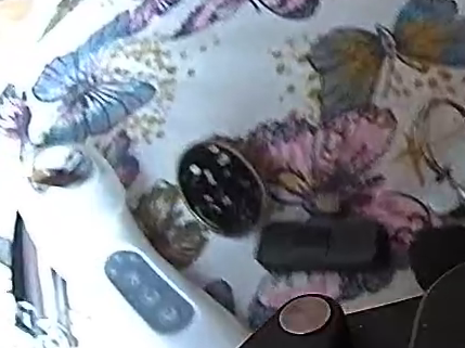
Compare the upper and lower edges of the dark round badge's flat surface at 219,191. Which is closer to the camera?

Upper

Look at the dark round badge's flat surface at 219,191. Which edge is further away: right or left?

Left

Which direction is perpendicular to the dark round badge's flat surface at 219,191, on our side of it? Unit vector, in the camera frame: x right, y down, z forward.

[-0.45, 0.40, -0.80]

